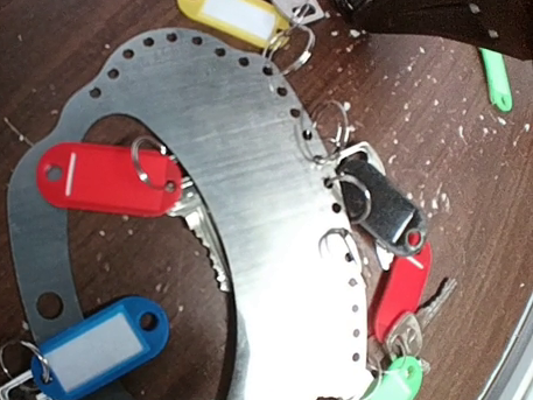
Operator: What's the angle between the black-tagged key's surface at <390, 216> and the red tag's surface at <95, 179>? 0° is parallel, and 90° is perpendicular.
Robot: 13 degrees
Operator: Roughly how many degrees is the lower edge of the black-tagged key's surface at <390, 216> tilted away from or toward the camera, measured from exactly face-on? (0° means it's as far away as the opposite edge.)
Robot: Away from the camera by 2 degrees
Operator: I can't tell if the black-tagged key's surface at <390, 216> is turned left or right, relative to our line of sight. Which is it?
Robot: Right
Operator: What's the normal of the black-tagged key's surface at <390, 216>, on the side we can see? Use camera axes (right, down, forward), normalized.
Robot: (0.14, -0.01, -0.99)
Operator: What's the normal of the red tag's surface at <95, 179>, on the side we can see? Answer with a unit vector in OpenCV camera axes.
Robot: (0.32, -0.14, -0.94)
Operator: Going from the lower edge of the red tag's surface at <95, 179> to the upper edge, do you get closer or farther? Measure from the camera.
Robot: Farther
